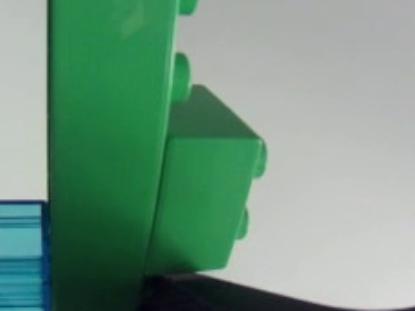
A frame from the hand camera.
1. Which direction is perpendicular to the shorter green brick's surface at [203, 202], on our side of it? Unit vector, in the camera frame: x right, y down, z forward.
[0.32, 0.45, -0.84]
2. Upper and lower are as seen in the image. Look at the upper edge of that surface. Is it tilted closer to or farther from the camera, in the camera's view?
Closer to the camera.
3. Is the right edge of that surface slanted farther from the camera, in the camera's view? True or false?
True.
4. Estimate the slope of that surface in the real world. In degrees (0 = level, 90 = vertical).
68°.
